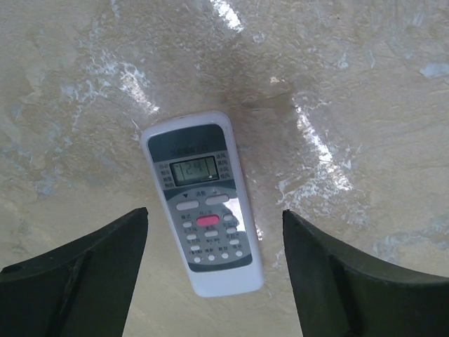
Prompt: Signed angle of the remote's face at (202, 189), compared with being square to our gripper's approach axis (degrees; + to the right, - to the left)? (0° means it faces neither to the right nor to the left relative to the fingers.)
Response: -4

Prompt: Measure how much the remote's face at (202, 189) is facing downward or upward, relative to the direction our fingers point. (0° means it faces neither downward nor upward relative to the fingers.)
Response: 26° up

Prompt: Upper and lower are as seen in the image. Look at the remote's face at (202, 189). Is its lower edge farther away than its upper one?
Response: Yes

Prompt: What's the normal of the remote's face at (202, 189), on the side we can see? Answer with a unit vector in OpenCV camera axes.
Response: x=-0.06, y=0.38, z=-0.92

